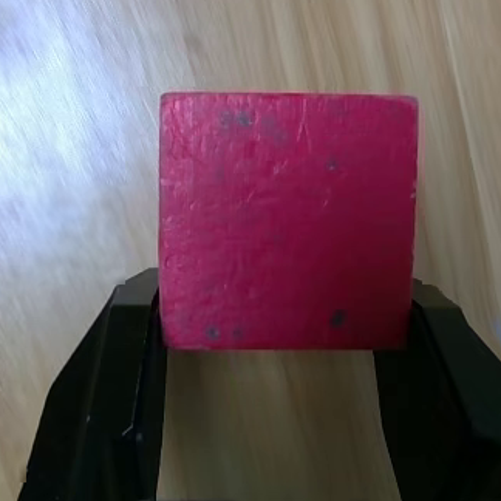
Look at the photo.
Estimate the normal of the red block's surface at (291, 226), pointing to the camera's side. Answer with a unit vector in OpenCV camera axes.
[0.06, 0.09, -0.99]
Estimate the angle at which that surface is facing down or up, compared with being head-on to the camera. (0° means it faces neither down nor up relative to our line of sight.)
3 degrees down
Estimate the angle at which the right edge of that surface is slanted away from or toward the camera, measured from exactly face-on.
7 degrees away from the camera
